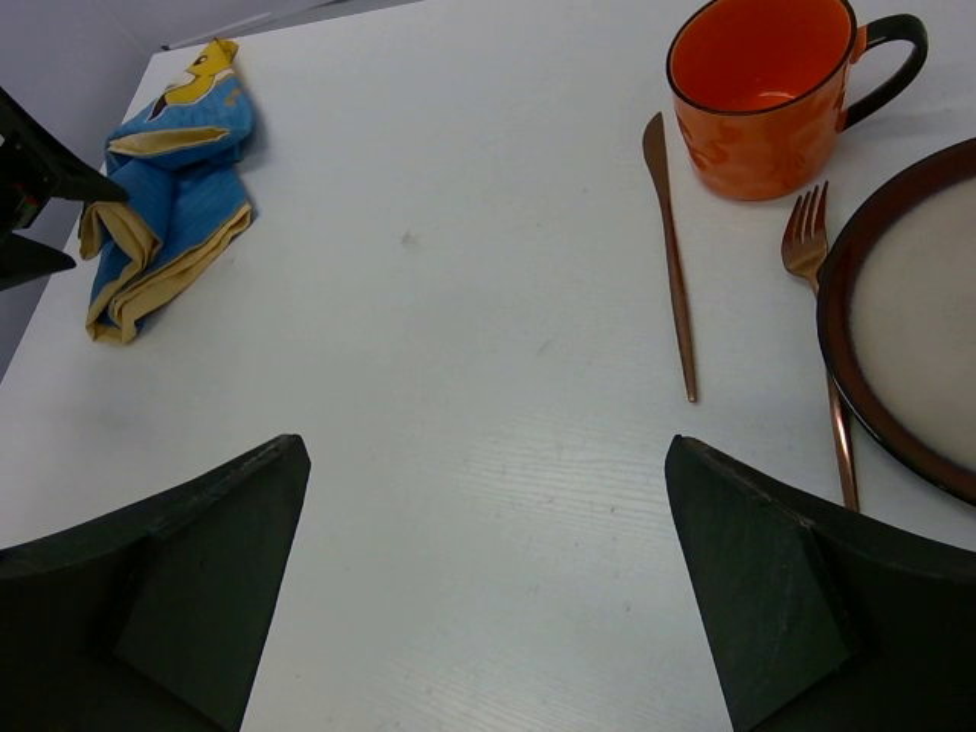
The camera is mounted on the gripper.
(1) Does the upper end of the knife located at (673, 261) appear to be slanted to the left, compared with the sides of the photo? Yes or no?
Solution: Yes.
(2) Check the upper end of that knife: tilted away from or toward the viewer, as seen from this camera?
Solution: Away from the viewer.
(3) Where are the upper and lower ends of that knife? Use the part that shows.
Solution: (650, 115) and (694, 402)
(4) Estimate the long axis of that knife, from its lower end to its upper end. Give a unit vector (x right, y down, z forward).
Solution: x=-0.01, y=-0.92, z=0.38
